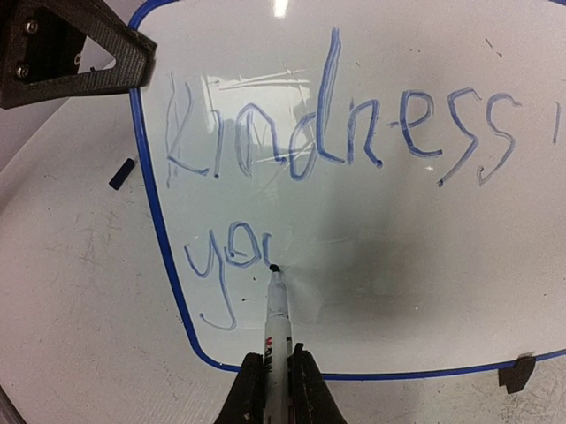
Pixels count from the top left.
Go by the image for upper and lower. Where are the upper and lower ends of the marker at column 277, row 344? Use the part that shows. column 276, row 265 and column 278, row 423
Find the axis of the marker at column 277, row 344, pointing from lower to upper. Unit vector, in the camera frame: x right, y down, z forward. (-0.03, -0.35, 0.94)
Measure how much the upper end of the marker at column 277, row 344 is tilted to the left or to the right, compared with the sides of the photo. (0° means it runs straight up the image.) left by 1°
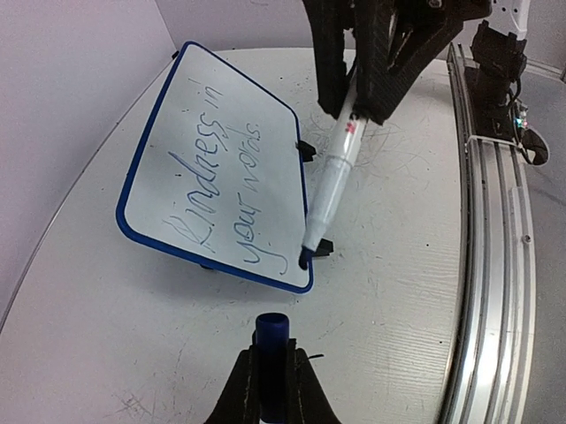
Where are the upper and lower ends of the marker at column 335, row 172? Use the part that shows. column 364, row 75 and column 302, row 268
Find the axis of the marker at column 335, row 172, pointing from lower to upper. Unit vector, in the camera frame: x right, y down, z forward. (0.33, -0.94, 0.06)
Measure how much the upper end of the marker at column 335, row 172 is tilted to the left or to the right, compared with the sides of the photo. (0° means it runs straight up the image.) right by 18°
